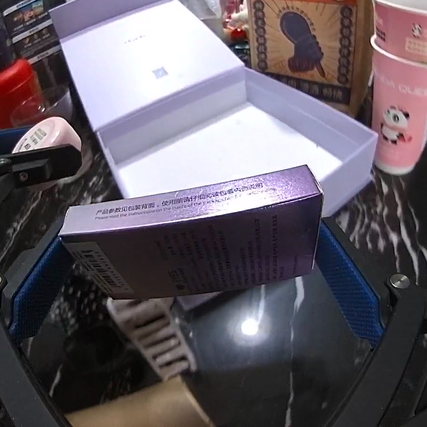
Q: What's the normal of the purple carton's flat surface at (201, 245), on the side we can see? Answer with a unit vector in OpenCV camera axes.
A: [0.08, 0.73, -0.68]
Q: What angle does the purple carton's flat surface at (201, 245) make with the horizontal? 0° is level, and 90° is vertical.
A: 86°
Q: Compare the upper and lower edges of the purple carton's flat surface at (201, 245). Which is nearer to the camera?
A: upper
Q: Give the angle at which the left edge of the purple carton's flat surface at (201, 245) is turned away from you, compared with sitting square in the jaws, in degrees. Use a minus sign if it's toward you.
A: -2
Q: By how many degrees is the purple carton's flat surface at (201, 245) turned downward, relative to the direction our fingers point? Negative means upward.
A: 17
